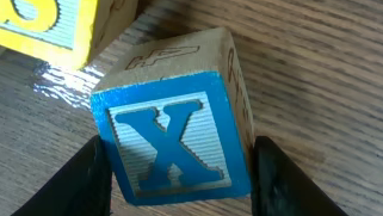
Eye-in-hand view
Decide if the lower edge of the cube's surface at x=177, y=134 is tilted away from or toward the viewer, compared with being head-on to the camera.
Away.
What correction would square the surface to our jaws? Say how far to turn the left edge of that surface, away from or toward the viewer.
Turn it toward the viewer by 10°.
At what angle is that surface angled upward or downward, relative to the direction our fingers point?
Up by 8°.
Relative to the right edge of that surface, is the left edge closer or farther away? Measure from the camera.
Farther away.
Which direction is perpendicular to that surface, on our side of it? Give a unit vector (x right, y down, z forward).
x=-0.16, y=0.50, z=-0.85
